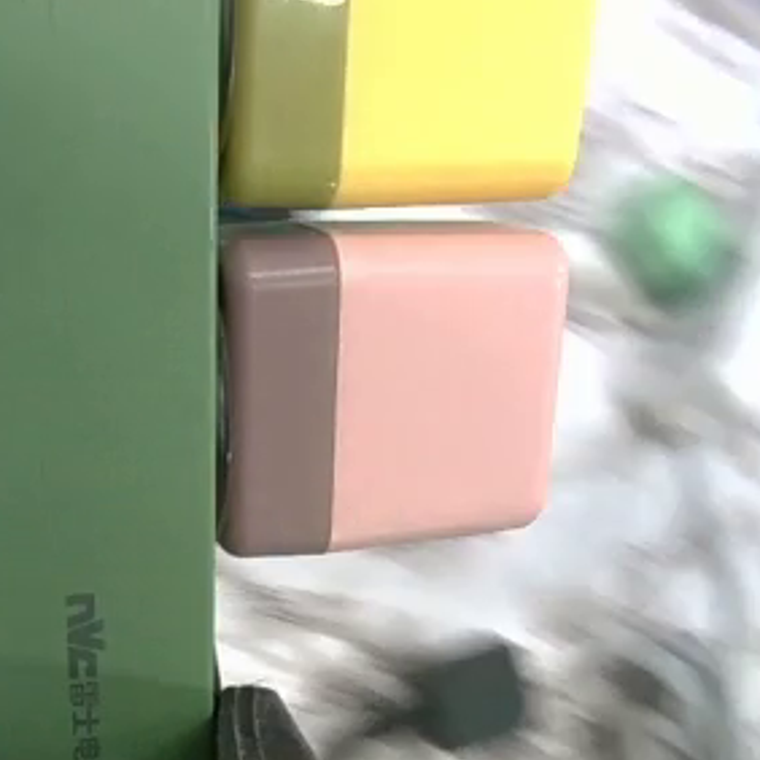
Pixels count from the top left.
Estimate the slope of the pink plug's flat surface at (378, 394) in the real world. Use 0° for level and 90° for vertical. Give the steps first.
Normal (right, down, forward): (0.42, 0.21, -0.88)
Up: (0.70, -0.28, -0.66)
Result: 35°
